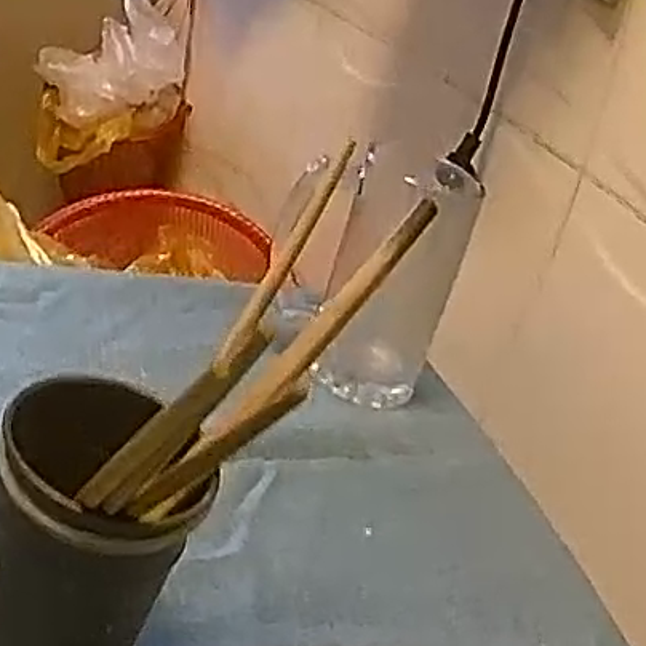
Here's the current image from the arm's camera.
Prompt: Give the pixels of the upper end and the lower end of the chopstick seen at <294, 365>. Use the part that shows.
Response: <433, 200> and <145, 524>

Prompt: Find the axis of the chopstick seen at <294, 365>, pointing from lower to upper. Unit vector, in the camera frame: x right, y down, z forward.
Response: x=0.66, y=-0.72, z=0.19

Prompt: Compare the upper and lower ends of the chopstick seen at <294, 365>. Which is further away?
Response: The upper end

